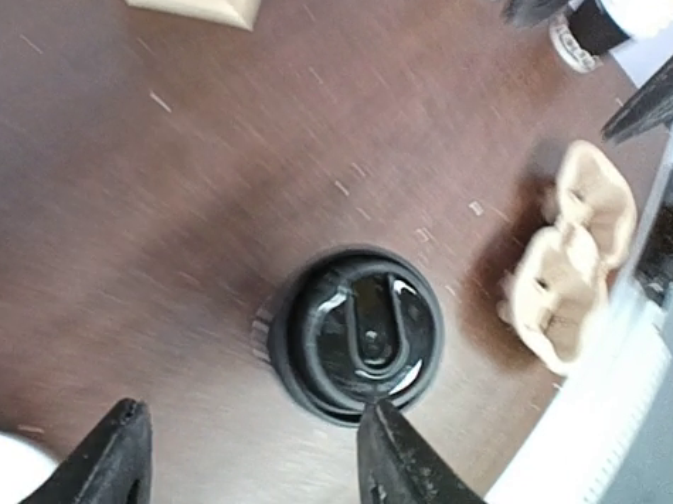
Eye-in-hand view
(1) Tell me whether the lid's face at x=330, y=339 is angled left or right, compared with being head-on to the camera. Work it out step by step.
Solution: Normal (right, down, forward): [0.39, -0.16, -0.91]
Result: Right.
